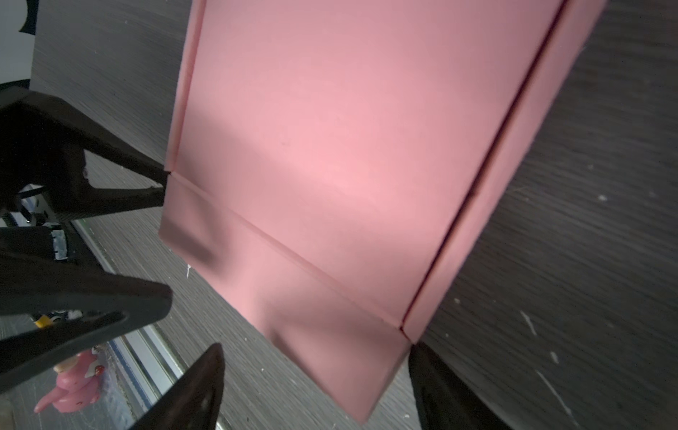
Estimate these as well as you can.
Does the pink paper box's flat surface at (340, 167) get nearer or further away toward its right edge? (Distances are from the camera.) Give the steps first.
Normal (right, down, forward): (-0.40, 0.04, -0.92)
Result: Nearer.

